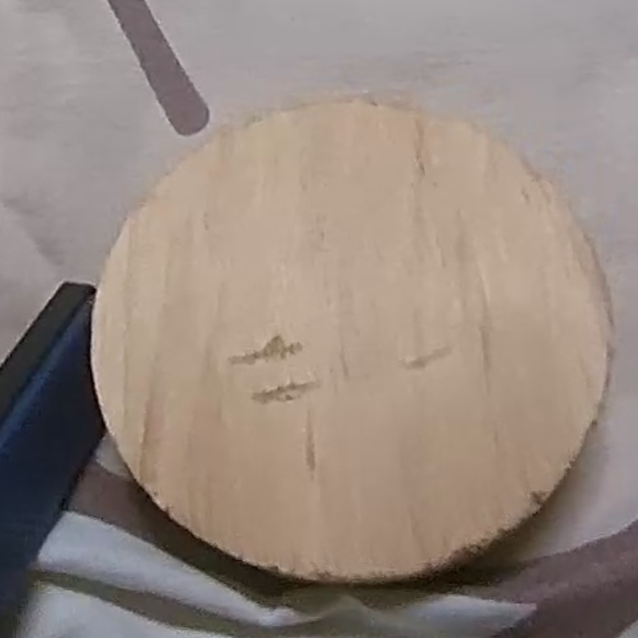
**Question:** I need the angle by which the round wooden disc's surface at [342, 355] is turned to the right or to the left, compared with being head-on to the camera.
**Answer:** To the left by 3°.

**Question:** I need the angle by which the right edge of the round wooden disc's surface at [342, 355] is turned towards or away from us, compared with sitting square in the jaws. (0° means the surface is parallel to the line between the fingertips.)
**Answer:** Away from us by 1°.

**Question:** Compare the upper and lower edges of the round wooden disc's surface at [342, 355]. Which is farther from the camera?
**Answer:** The upper edge.

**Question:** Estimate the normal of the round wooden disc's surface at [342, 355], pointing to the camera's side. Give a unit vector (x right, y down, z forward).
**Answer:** [-0.08, -0.36, -0.93]

